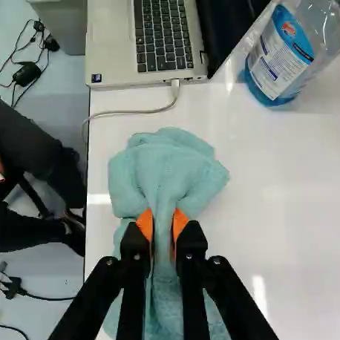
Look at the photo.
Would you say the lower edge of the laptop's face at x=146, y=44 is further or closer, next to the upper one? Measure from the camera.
closer
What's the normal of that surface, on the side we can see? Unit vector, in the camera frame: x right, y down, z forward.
x=0.04, y=-0.28, z=-0.96
